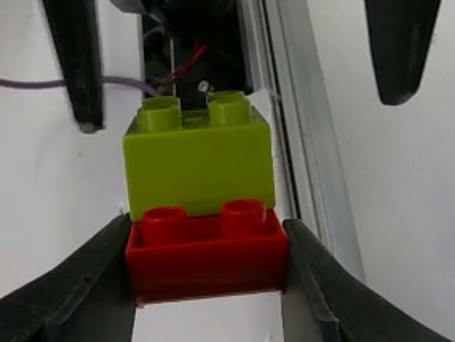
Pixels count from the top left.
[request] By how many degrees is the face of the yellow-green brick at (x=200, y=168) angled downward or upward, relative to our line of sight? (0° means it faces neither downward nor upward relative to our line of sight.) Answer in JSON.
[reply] {"direction": "down", "degrees": 11}
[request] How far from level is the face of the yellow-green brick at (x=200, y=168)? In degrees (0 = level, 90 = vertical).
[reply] 51 degrees
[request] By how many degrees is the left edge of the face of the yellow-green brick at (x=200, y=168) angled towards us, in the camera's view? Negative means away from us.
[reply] 1
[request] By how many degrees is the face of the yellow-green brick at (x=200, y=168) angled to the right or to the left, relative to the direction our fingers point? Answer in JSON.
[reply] {"direction": "right", "degrees": 6}
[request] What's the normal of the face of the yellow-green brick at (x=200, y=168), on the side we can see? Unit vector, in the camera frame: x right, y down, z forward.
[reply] [0.06, 0.19, -0.98]
